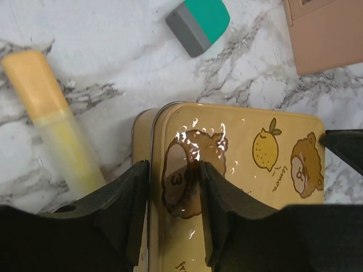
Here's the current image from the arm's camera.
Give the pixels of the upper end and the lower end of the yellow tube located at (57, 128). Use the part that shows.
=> (17, 52) and (91, 191)
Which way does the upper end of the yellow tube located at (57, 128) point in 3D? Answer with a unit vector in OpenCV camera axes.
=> x=-0.34, y=-0.90, z=-0.26
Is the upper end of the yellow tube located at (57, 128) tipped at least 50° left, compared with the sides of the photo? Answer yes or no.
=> no
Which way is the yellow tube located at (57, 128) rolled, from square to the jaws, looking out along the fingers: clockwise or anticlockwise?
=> anticlockwise
